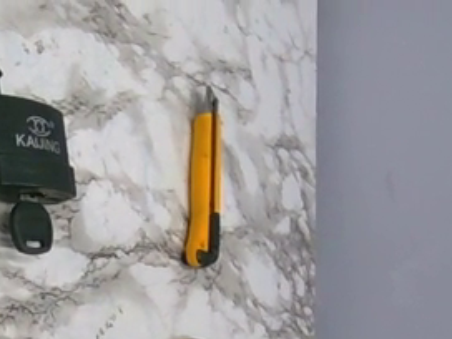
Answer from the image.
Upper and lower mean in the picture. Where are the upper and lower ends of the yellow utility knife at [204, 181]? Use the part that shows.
[207, 88] and [202, 266]
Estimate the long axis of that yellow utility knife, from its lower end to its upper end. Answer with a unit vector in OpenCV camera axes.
[-0.01, -0.90, 0.43]
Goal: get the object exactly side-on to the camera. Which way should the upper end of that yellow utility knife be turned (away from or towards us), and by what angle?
Turn it 25 degrees towards us
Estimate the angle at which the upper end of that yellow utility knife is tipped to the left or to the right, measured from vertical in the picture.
1 degree right
